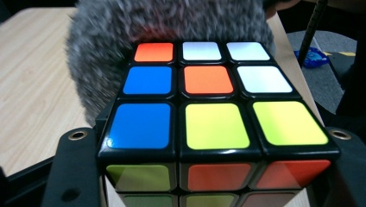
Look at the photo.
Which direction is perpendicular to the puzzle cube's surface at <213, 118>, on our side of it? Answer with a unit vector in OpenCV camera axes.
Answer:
x=-0.01, y=-0.66, z=-0.75
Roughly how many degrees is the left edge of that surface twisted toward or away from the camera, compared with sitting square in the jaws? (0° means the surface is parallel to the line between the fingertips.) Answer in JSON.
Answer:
{"direction": "away", "degrees": 1}
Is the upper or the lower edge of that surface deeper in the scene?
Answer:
upper
